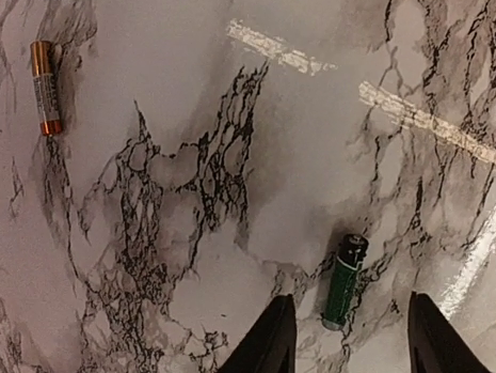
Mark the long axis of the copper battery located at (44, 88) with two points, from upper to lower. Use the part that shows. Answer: (40, 40) and (52, 136)
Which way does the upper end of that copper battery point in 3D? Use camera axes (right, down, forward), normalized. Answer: [-0.25, -0.95, -0.17]
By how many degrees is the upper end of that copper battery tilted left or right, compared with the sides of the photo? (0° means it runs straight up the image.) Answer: 8 deg left.
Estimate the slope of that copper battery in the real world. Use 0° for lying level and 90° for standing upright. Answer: 1 deg.
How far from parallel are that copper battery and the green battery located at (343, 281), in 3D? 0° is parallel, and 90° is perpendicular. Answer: 23 deg.
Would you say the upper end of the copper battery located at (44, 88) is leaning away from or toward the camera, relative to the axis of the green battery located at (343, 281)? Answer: Away.
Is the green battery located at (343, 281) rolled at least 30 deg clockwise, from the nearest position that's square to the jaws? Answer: No.
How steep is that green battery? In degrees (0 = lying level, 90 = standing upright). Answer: 0 deg.
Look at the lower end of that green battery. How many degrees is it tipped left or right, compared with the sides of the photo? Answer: 13 deg left.
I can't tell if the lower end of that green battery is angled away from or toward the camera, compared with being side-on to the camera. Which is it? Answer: Away.
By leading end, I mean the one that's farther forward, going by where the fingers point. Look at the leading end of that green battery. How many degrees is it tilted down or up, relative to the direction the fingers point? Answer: 70 deg up.
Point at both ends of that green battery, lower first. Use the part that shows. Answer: (332, 329) and (354, 233)
